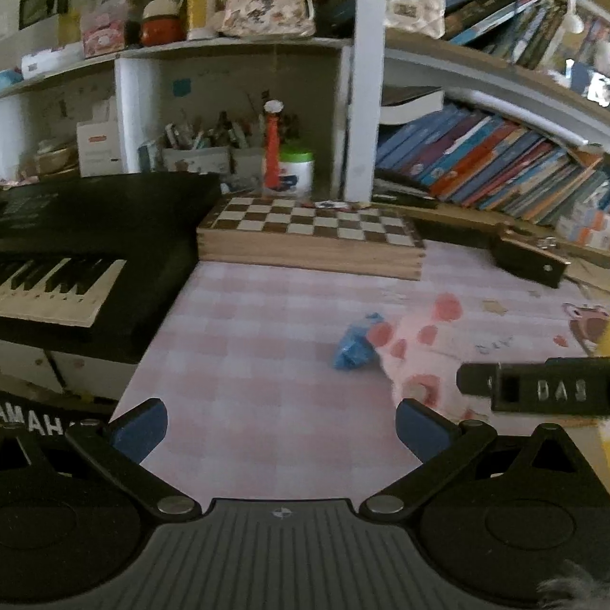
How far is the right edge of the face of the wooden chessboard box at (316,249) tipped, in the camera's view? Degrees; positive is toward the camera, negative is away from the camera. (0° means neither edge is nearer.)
1
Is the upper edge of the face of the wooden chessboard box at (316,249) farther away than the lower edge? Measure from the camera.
No.
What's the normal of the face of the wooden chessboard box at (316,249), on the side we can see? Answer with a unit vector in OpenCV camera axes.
x=-0.06, y=0.48, z=-0.87
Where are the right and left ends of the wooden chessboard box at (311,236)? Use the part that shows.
(424,255) and (198,224)
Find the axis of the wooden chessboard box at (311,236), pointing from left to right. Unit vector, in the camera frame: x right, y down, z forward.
x=0.99, y=0.15, z=-0.05
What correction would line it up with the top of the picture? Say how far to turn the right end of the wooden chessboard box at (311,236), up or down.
Turn it 8° up.
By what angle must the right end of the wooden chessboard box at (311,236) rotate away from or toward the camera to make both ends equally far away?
Turn it 3° away from the camera.
